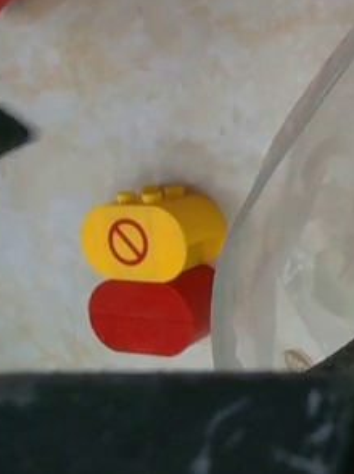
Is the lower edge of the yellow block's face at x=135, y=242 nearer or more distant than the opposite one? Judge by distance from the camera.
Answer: more distant
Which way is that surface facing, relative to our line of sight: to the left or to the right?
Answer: left
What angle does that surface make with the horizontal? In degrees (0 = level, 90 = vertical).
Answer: 1 deg
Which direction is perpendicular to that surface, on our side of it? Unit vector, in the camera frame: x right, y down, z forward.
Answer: (-0.62, 0.24, -0.75)
